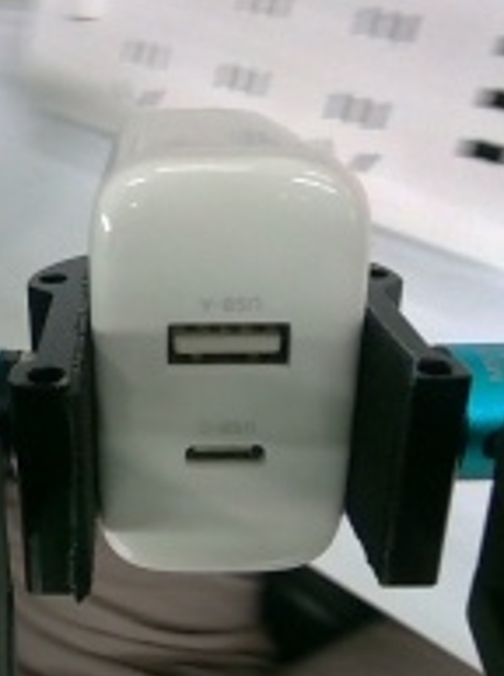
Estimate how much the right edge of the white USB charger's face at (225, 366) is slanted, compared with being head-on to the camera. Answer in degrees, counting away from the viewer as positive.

6

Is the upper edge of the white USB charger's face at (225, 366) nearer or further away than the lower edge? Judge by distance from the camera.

Nearer

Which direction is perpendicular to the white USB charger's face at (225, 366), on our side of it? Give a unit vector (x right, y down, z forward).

(0.14, 0.35, -0.93)

